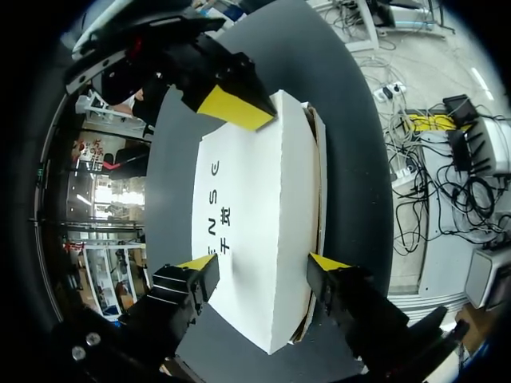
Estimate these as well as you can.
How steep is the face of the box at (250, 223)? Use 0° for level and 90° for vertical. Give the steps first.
Normal (right, down, forward): x=-0.73, y=-0.09, z=-0.68
Up: x=-0.65, y=-0.09, z=-0.75
Result: 6°
